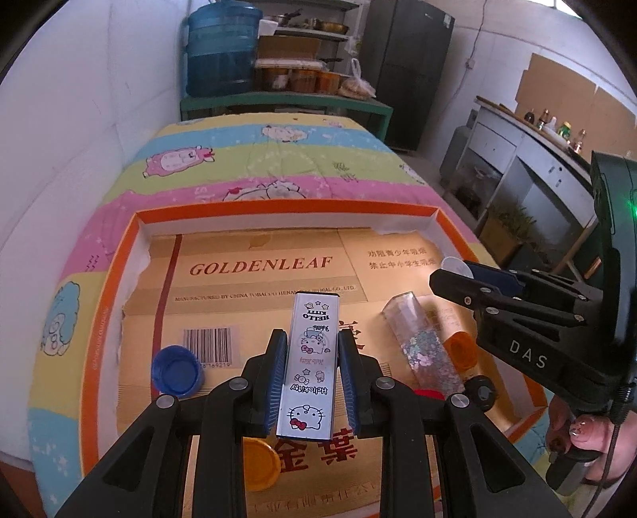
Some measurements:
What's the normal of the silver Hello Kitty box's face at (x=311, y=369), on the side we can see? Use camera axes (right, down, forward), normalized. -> (0.02, -0.67, -0.74)
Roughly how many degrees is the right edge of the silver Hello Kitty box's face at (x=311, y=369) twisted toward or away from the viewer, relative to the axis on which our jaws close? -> 0 degrees
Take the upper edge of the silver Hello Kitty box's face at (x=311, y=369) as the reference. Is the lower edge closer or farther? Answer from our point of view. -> closer
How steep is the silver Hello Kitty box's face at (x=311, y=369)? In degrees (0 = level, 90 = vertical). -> 8 degrees
